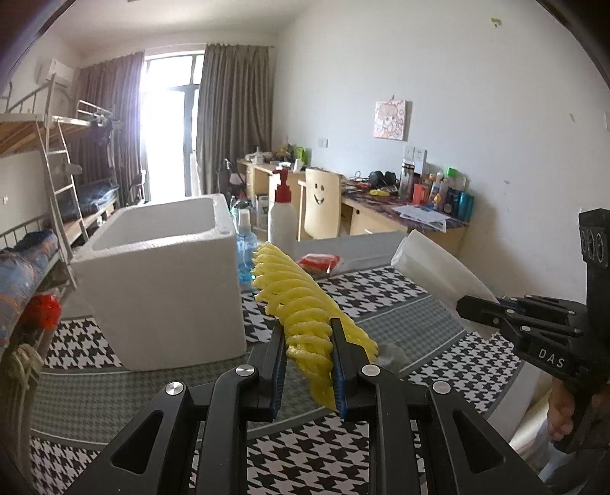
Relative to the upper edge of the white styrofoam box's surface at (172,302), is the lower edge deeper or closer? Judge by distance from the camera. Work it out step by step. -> Normal (right, down, forward): x=0.39, y=0.43, z=-0.82
Result: Deeper
